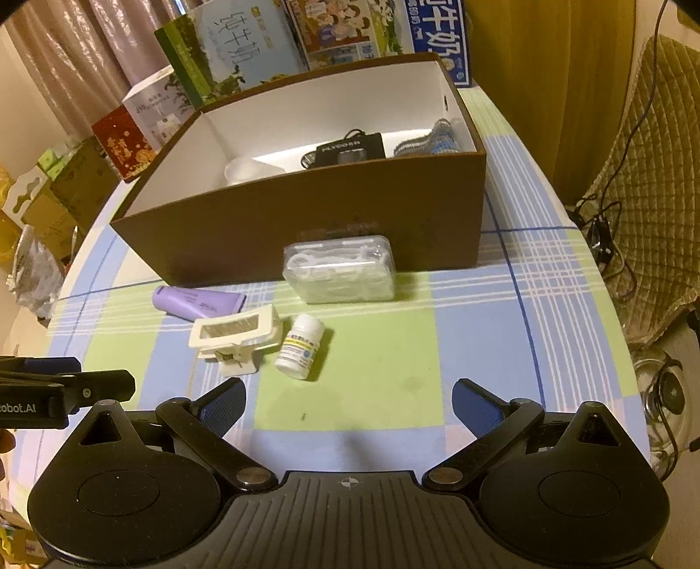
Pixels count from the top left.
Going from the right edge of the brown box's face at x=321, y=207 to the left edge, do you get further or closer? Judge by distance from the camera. Further
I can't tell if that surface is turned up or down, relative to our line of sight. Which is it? Down
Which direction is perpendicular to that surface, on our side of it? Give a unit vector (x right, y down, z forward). [-0.09, 0.83, -0.55]
